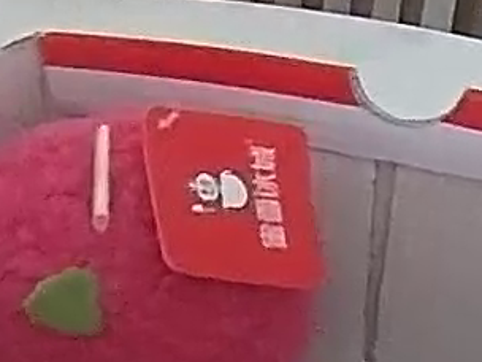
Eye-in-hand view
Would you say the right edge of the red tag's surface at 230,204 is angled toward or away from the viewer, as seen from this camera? away
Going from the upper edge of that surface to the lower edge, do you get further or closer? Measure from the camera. closer
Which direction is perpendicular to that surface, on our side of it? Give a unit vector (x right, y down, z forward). x=0.55, y=-0.46, z=-0.70
